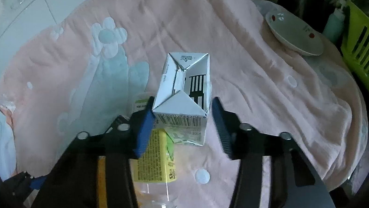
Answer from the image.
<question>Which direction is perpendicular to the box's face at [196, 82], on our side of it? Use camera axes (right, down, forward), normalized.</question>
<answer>(-0.09, -0.49, -0.87)</answer>
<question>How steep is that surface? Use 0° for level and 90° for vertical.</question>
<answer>4°</answer>
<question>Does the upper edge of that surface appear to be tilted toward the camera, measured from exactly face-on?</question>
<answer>no</answer>
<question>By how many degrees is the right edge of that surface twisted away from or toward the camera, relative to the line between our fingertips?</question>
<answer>toward by 6°</answer>
